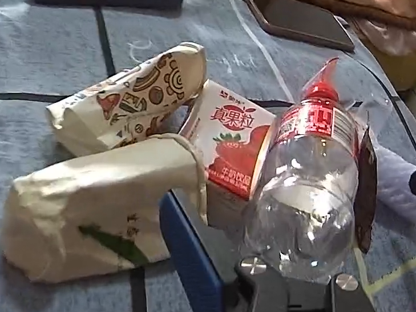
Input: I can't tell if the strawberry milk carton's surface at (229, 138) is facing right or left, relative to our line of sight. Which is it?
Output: right
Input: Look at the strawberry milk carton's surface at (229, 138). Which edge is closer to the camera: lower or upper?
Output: lower
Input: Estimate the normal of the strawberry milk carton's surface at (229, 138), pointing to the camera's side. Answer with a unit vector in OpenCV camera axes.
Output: [0.35, -0.58, -0.73]
